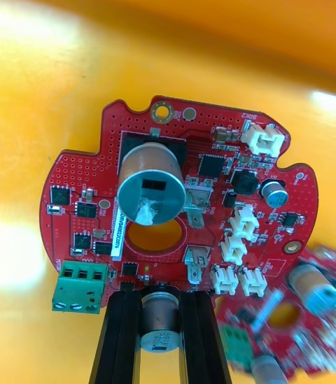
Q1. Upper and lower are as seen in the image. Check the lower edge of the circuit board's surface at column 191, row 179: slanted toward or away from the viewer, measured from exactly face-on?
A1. Away.

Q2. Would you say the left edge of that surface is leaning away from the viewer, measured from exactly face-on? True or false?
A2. False.

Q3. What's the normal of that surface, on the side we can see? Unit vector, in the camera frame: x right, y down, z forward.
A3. x=0.13, y=0.49, z=-0.86

